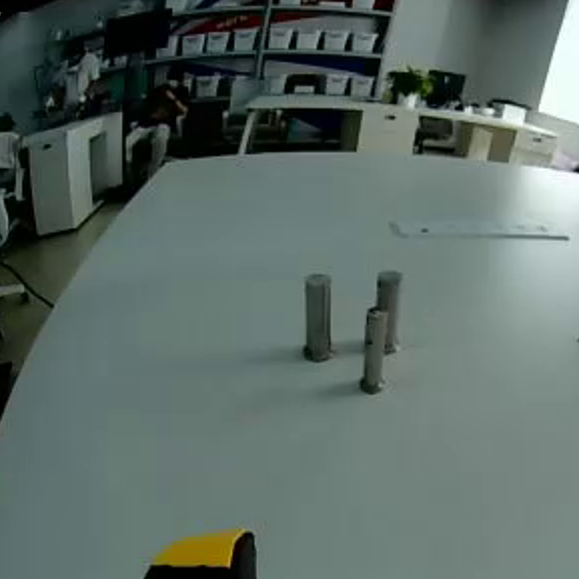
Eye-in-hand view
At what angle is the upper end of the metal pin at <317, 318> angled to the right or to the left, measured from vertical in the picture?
0 degrees
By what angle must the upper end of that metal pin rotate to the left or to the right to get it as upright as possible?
0 degrees
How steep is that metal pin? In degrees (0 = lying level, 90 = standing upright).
87 degrees
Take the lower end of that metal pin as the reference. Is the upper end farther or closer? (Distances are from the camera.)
closer
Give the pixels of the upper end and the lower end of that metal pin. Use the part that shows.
<318, 275> and <318, 361>
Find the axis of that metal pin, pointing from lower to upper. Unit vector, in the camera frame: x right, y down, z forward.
[-0.03, -0.90, -0.43]
